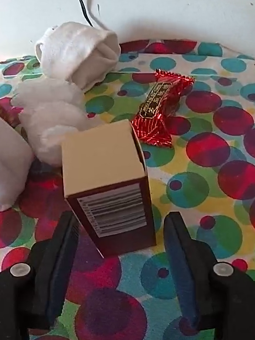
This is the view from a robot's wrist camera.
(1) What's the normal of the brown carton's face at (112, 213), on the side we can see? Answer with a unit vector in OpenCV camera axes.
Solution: [0.19, 0.76, -0.61]
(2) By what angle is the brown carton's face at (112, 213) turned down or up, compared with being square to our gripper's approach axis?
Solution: Down by 32 deg.
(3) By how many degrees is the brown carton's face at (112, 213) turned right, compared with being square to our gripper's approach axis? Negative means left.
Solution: 12
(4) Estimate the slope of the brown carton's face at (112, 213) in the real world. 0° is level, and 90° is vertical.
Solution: 90 deg.
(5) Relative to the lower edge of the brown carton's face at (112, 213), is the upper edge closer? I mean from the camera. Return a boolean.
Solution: True
